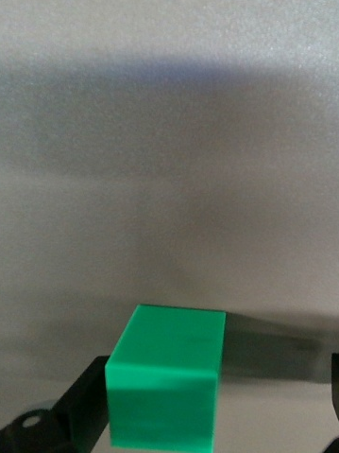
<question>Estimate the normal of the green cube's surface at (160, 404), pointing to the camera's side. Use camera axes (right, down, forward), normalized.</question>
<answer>(-0.22, 0.32, -0.92)</answer>
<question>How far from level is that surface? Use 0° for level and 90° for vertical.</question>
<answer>2°</answer>
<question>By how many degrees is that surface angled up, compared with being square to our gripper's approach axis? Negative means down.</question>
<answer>-12</answer>
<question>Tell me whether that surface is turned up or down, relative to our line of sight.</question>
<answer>down</answer>
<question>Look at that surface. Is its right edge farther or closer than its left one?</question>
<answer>closer</answer>
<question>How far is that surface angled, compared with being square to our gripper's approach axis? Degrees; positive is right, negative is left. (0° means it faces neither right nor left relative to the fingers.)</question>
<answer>-2</answer>
